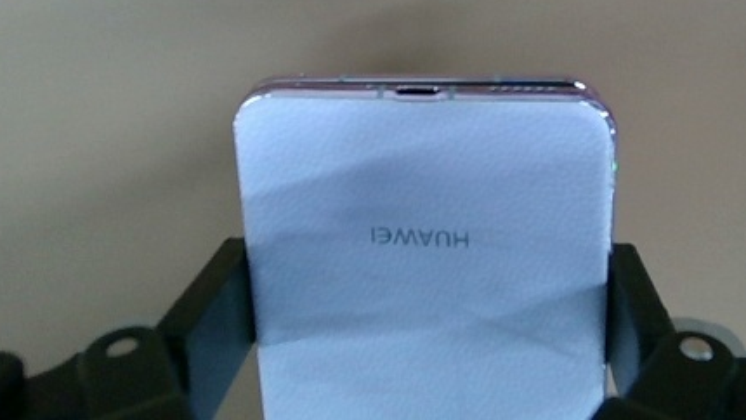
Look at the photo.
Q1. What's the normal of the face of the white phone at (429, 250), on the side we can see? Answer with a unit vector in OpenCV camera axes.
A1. x=-0.22, y=0.46, z=-0.86

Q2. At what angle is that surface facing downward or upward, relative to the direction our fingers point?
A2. 6° down.

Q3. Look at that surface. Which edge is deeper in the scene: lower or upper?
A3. Lower.

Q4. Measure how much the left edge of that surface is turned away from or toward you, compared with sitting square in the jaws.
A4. 5° away.

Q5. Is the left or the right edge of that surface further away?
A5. Left.

